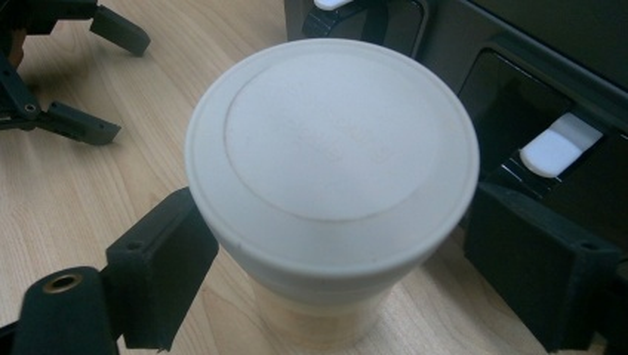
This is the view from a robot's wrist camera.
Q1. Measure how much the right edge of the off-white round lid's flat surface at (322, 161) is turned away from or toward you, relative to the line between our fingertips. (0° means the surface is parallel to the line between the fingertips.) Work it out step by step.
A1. Normal (right, down, forward): (-0.01, -0.49, -0.87)
Line between the fingertips: (1.00, 0.01, 0.01)
Result: Toward me by 1 deg.

